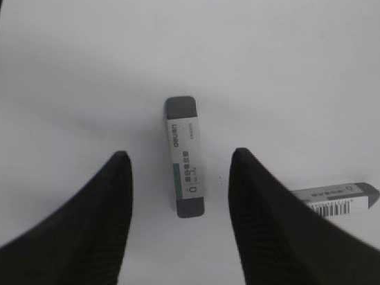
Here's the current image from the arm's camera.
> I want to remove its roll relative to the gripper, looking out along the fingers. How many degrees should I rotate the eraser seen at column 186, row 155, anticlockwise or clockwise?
Turn it clockwise by 7 deg
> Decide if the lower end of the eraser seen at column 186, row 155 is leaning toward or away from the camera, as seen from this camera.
Away from the camera
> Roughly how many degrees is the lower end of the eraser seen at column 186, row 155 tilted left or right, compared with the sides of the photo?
Right by 7 deg
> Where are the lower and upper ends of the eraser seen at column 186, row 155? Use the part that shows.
column 194, row 216 and column 179, row 96
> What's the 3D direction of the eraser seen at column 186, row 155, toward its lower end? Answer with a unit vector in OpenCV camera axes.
(0.11, 0.95, 0.28)
